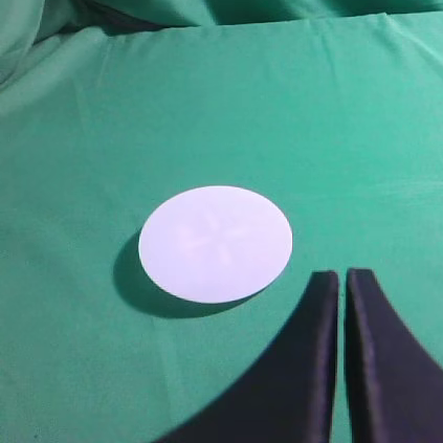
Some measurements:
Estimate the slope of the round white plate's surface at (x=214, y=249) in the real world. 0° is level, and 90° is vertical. 6°
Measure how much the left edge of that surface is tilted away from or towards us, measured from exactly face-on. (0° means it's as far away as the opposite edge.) 4° away
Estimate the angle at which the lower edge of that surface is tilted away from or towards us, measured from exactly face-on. 39° towards
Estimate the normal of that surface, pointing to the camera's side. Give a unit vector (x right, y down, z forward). [-0.05, -0.67, -0.74]
